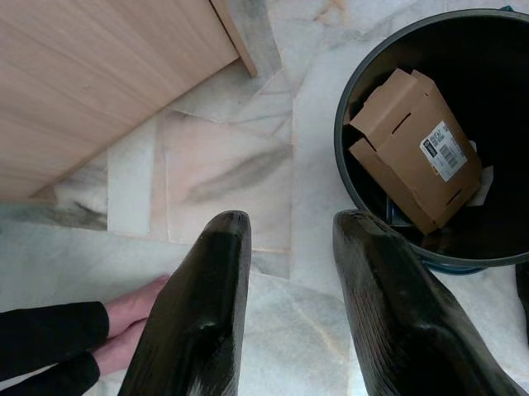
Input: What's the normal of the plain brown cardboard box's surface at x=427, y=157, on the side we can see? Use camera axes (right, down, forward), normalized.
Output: (0.35, 0.29, -0.89)
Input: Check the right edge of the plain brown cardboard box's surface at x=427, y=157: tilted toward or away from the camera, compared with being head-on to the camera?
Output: Away.
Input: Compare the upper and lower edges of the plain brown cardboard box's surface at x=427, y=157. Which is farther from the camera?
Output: Lower.
